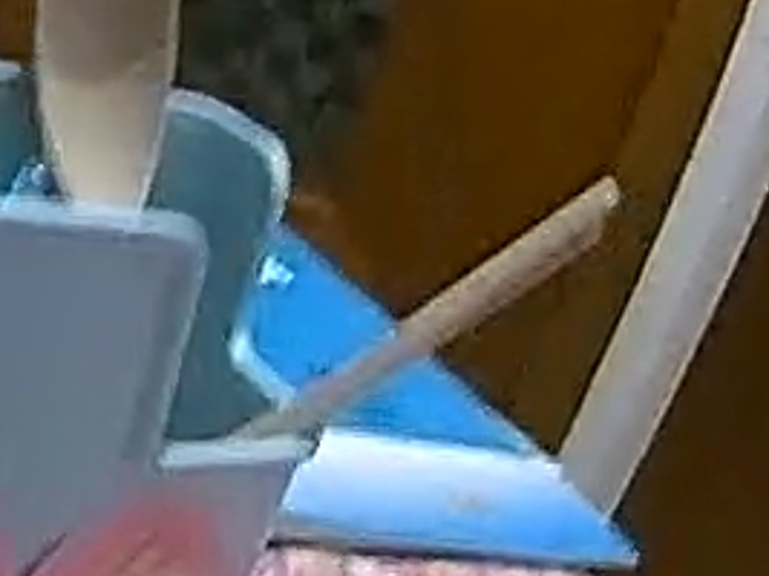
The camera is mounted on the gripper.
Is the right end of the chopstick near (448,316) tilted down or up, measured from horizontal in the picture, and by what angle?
35 degrees up
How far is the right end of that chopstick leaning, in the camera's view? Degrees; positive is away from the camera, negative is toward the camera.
-3
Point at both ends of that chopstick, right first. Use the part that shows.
(623,194) and (271,436)
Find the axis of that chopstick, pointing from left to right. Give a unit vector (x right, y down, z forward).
[0.82, -0.56, -0.08]
